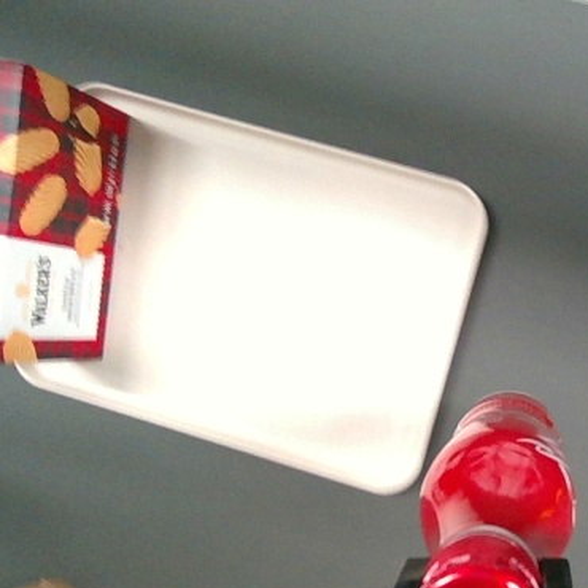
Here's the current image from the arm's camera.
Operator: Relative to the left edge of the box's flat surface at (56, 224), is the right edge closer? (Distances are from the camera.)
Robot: No
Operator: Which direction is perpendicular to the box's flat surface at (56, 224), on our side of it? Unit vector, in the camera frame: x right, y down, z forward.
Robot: (0.91, 0.17, -0.38)
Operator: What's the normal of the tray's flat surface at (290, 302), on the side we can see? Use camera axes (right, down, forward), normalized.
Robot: (-0.39, -0.06, -0.92)
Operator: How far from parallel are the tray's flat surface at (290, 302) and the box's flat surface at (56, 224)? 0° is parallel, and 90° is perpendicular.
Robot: 89°
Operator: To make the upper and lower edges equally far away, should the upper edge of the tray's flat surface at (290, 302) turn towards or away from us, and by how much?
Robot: Turn it towards us by 3°
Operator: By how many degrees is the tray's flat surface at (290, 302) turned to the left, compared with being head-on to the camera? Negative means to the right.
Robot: 24
